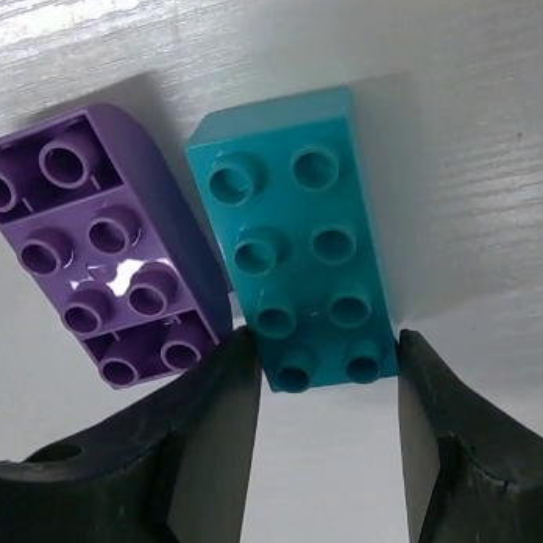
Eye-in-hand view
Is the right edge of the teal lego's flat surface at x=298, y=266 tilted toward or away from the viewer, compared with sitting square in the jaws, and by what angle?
0°
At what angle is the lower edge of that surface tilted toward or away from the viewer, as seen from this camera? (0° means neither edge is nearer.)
Away by 32°
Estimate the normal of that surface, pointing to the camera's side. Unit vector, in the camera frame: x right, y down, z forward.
(-0.12, 0.54, -0.84)
